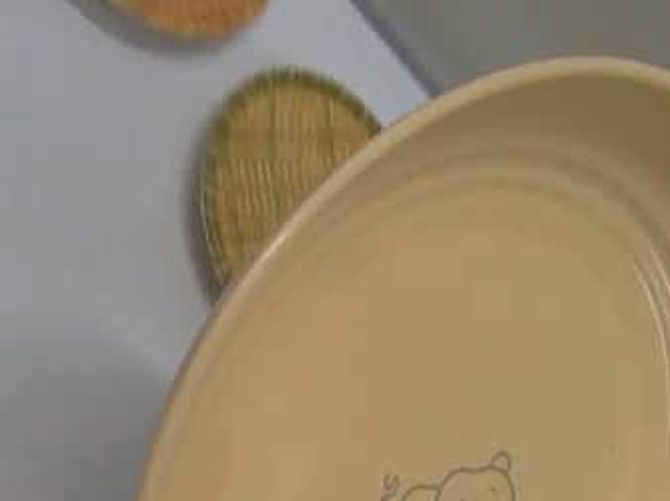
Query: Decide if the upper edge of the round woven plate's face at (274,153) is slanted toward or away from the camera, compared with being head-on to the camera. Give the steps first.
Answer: Normal (right, down, forward): x=0.74, y=-0.20, z=-0.64
Result: Away.
